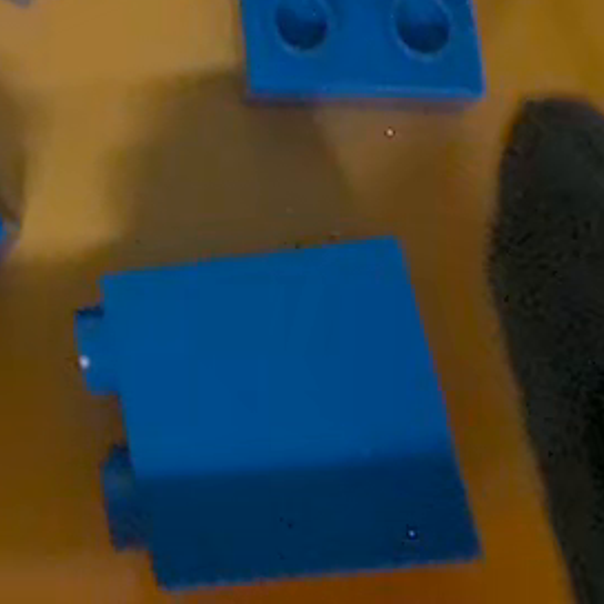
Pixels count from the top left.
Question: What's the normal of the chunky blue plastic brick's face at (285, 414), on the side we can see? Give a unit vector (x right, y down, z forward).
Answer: (0.03, 0.00, -1.00)

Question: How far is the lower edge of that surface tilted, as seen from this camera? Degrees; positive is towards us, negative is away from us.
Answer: -3

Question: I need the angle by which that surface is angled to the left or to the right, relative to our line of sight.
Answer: 1° to the right

